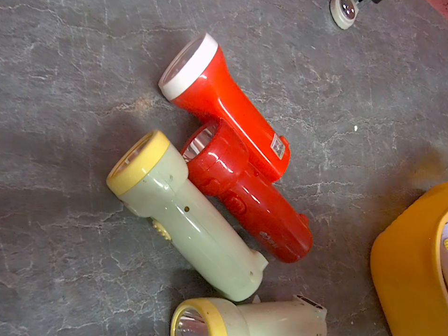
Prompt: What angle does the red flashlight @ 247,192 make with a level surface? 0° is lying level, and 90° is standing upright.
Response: 5°.

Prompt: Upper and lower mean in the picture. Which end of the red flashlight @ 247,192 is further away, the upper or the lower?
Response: Lower.

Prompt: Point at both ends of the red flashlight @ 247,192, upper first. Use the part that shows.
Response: 192,136 and 306,254

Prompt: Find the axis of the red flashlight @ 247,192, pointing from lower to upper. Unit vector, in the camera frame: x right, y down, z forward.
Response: (-0.63, -0.62, -0.46)

